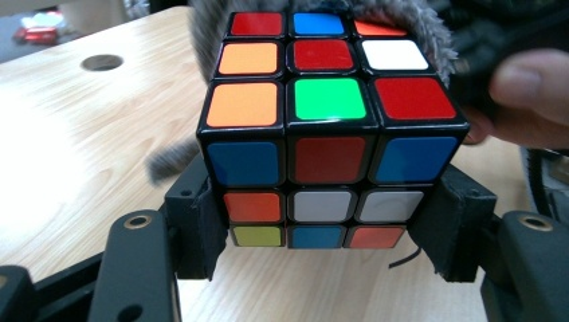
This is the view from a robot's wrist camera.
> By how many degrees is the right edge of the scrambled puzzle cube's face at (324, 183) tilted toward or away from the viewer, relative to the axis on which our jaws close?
0°
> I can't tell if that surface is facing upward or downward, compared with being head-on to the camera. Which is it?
Downward
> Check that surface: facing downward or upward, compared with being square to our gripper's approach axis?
Downward
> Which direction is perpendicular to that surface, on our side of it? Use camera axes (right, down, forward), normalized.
[0.00, 0.71, -0.70]
